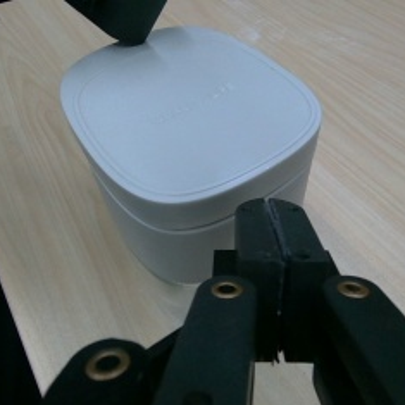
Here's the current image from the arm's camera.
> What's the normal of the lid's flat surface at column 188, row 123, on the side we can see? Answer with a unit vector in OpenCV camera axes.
(-0.05, -0.60, -0.80)
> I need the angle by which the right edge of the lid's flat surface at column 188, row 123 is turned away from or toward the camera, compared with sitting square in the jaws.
0 deg
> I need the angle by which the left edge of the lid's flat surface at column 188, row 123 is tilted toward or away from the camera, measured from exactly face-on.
away from the camera by 6 deg
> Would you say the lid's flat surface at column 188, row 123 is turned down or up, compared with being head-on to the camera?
up
